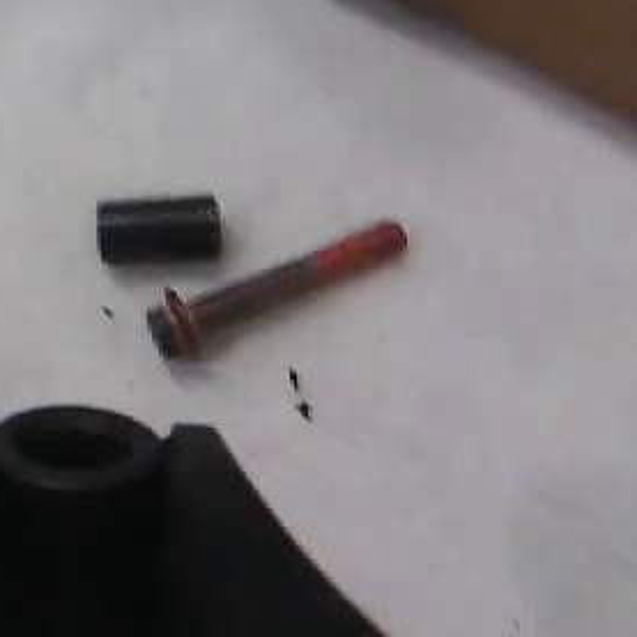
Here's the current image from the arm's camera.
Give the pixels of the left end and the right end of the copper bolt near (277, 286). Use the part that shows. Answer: (152, 336) and (406, 234)
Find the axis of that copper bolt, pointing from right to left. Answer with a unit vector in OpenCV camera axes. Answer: [-0.90, 0.38, -0.23]
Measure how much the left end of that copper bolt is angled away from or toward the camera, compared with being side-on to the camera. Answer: 12 degrees toward the camera
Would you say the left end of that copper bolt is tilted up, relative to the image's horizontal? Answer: no
